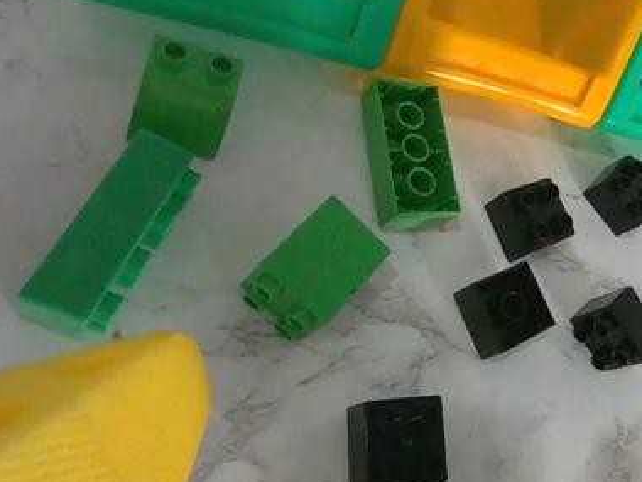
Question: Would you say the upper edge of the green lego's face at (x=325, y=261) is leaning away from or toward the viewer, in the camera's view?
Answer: away

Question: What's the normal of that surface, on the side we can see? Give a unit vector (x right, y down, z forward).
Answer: x=0.29, y=-0.28, z=-0.91

